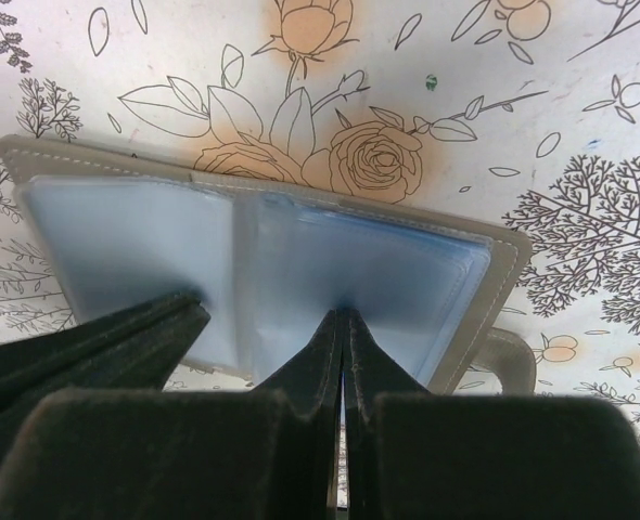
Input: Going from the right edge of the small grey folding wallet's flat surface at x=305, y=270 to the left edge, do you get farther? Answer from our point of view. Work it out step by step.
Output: Normal (right, down, forward): x=-0.18, y=0.61, z=-0.77
Result: yep
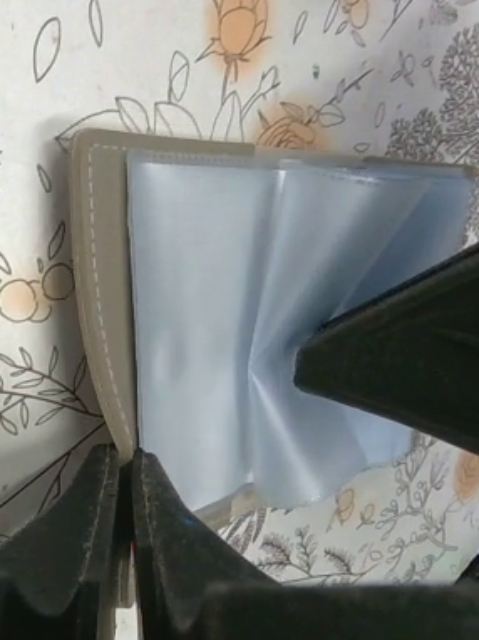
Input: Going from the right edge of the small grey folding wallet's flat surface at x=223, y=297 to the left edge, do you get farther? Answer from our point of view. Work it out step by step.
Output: Normal (right, down, forward): x=0.71, y=0.15, z=-0.69
Result: nope
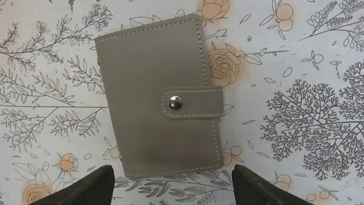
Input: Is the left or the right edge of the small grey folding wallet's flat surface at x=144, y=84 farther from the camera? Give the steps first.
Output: Normal (right, down, forward): x=-0.17, y=0.16, z=-0.97
Result: left
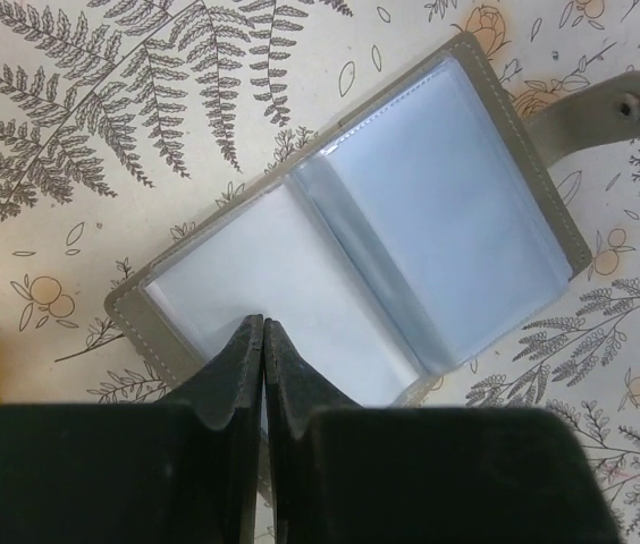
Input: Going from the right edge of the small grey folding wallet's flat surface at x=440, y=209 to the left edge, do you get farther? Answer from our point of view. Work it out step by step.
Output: Normal (right, down, forward): x=0.19, y=0.11, z=-0.98
Result: nope
